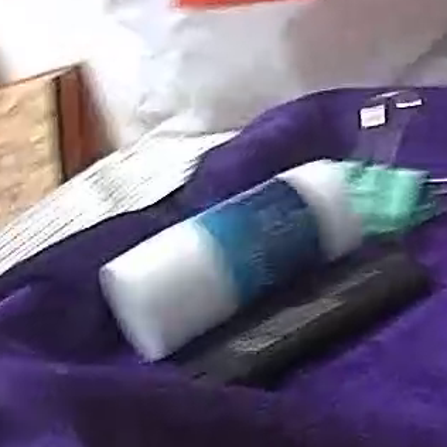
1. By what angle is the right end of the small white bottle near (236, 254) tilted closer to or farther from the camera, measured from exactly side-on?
farther by 19°
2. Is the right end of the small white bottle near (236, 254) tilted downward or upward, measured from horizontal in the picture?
up
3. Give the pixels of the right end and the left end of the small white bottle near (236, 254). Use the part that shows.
(356, 188) and (120, 328)
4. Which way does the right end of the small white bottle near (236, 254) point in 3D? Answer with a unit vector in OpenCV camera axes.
[0.82, -0.47, 0.32]
